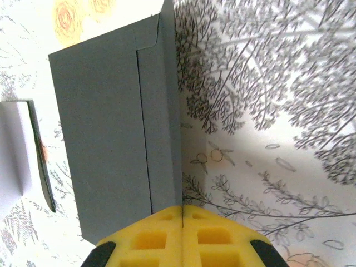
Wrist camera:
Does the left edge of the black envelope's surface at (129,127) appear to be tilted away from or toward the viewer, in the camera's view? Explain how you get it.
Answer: Normal (right, down, forward): x=-0.58, y=0.20, z=-0.79
Result: away
